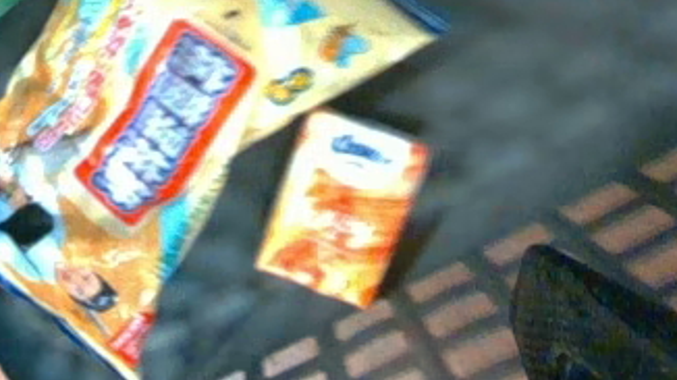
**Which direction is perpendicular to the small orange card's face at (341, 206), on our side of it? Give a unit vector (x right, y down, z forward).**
(0.19, 0.22, -0.96)

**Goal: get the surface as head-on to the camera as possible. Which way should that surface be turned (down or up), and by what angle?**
turn it 14° up

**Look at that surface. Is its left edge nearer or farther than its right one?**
nearer

